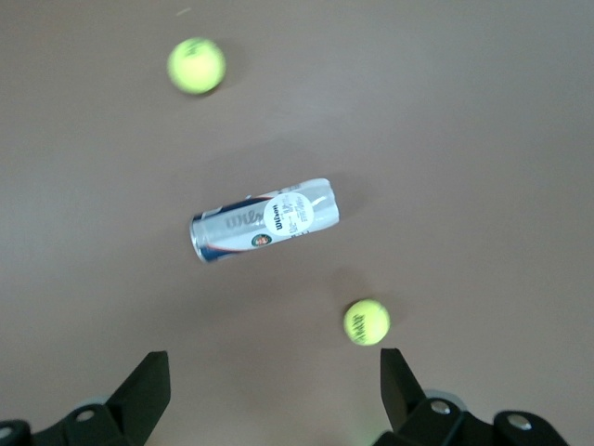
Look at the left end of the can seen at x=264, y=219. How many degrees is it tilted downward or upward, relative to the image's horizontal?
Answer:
18° down
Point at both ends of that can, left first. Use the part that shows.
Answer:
x=192, y=243 and x=335, y=197
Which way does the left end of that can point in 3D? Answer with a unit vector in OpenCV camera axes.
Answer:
x=-0.95, y=0.30, z=0.02
